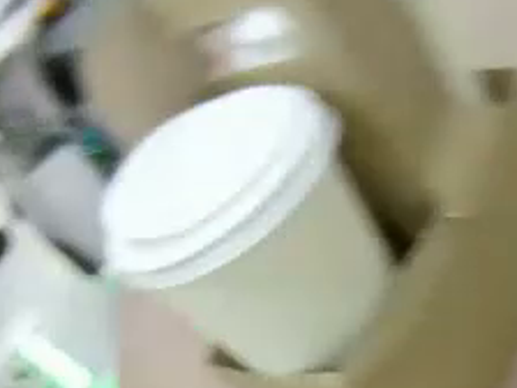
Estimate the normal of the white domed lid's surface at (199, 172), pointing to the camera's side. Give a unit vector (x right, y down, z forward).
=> (-0.49, -0.68, -0.55)
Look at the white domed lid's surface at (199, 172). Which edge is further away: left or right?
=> the left edge
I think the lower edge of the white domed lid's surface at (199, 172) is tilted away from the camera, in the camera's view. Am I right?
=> no
